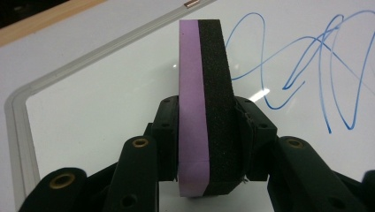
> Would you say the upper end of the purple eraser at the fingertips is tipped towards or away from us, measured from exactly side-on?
Away.
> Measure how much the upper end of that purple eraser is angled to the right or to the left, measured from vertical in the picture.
2° left.
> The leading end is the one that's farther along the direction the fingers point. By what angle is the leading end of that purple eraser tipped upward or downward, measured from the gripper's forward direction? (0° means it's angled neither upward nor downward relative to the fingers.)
43° up.
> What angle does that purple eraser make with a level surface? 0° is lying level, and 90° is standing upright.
2°.
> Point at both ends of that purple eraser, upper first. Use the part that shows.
(188, 20) and (195, 196)
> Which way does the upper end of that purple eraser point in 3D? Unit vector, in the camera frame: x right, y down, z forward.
x=-0.02, y=-0.87, z=0.49
